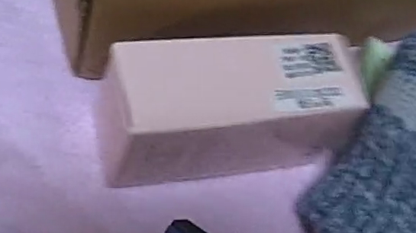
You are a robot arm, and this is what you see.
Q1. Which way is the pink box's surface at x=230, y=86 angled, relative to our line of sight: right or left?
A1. Right

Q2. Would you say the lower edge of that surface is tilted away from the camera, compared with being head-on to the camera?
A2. No

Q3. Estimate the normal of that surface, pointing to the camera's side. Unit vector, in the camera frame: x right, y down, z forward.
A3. x=0.30, y=-0.43, z=-0.85

